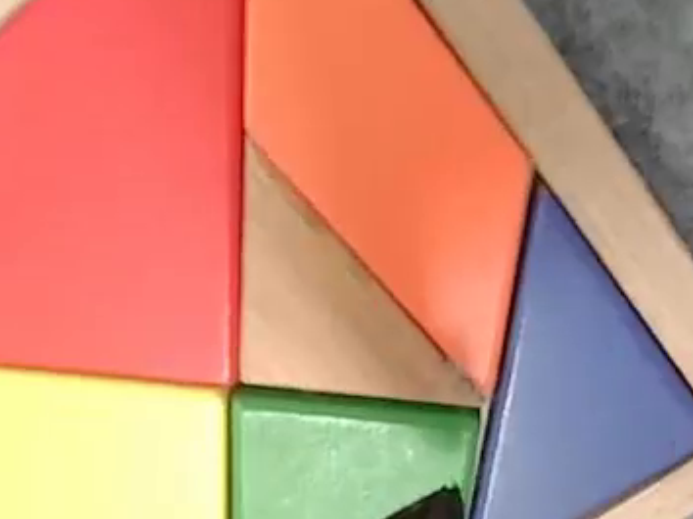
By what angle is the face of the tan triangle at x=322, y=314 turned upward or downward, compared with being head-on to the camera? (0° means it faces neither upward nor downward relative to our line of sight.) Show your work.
Normal (right, down, forward): x=-0.08, y=0.42, z=-0.91
Result: down by 28 degrees
